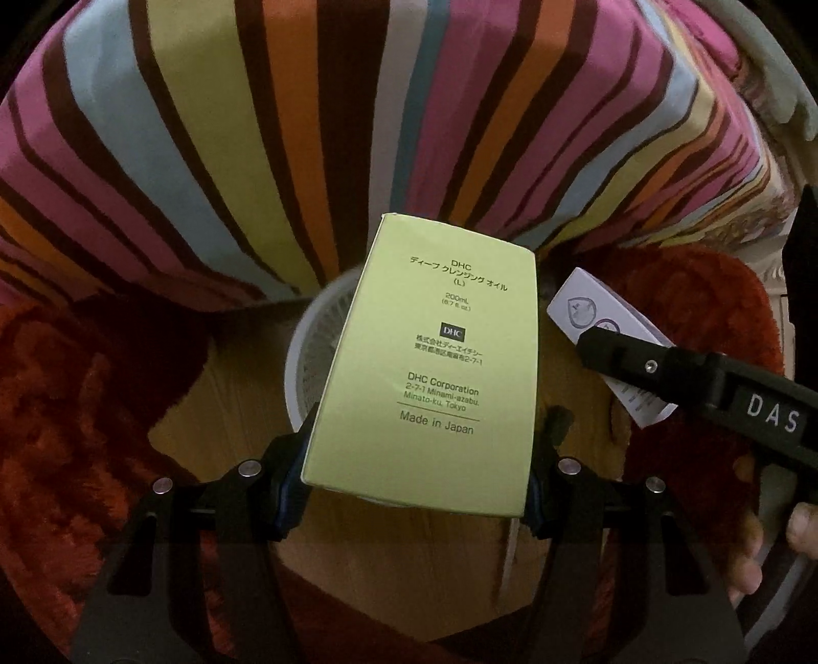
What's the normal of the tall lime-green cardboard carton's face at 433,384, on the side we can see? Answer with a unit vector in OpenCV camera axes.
(0.18, -0.42, -0.89)
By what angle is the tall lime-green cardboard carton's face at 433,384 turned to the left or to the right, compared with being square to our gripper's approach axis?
12° right
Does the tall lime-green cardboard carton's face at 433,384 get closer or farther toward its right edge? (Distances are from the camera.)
farther
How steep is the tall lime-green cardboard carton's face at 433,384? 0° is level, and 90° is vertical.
22°
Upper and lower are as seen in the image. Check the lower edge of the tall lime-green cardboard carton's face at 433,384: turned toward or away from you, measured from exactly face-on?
toward
